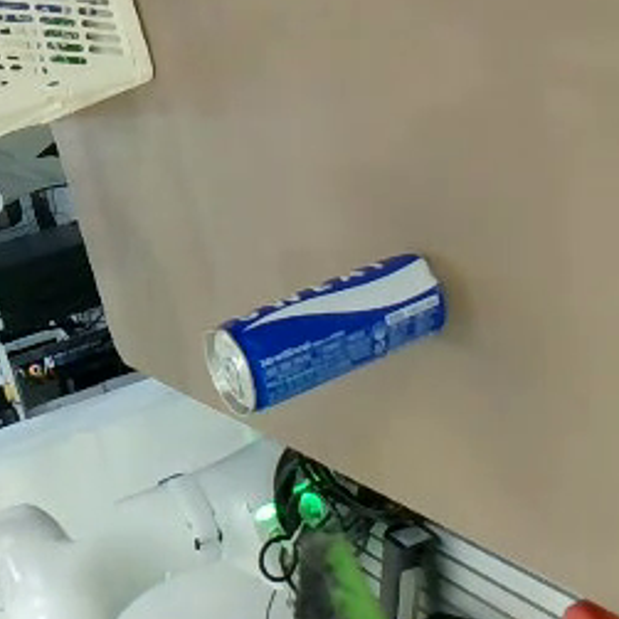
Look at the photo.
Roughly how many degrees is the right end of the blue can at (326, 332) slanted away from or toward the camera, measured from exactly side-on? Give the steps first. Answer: Ends: right (437, 281); left (214, 382)
Axis, left to right (right, down, forward): [0.82, -0.36, 0.44]
Result: away from the camera by 27 degrees
